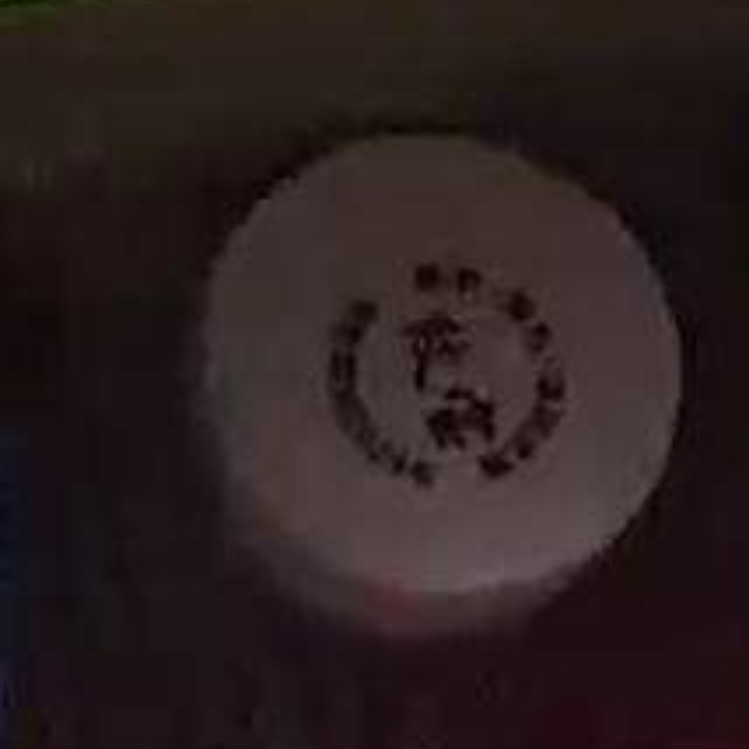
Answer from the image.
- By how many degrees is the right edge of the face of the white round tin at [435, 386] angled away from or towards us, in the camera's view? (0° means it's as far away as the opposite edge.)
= 10° away from us.
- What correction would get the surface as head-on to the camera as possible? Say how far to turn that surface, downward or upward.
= Turn it 16° downward.
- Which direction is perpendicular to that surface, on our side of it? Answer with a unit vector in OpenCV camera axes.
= [0.14, -0.27, -0.95]
